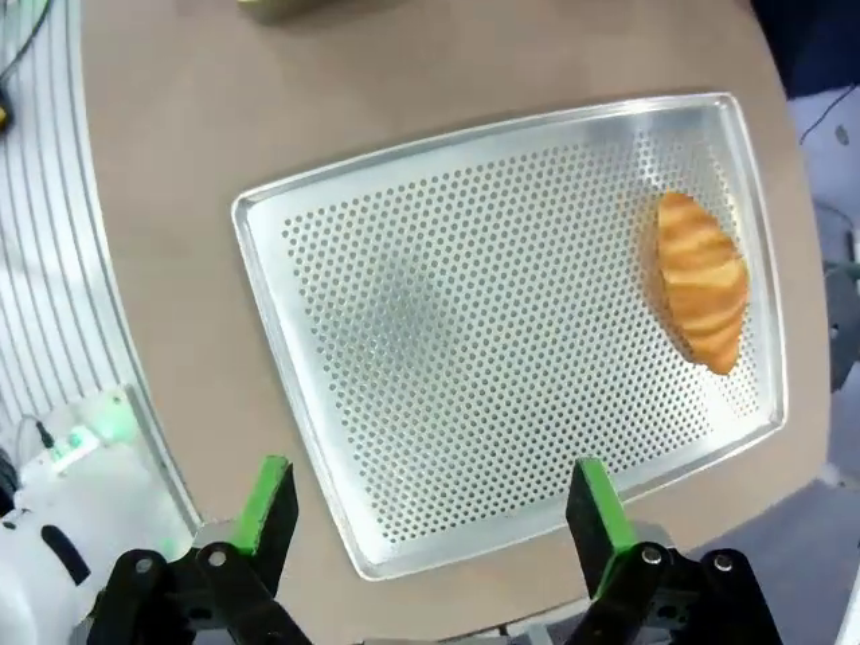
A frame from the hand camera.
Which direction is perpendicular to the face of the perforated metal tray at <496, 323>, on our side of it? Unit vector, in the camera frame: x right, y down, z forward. [0.08, 0.13, -0.99]
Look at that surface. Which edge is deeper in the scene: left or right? Right.
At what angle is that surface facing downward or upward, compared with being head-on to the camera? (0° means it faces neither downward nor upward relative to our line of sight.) Down by 8°.
